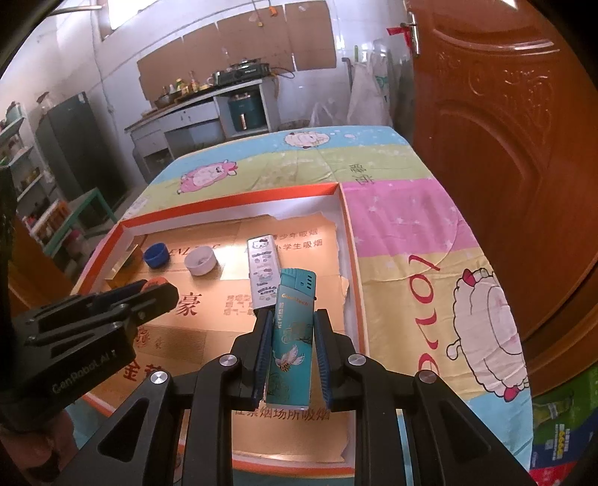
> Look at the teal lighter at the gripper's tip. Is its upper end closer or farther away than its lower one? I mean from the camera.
Farther away.
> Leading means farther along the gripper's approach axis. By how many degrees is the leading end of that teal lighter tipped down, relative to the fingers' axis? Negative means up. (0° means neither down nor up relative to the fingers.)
-38
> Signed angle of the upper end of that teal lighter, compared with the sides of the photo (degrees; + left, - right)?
-3
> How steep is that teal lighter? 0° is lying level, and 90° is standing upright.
5°.
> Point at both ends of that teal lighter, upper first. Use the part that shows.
x=296, y=268 and x=288, y=408
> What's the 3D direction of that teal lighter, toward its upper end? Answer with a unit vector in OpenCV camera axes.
x=0.04, y=-0.76, z=0.65
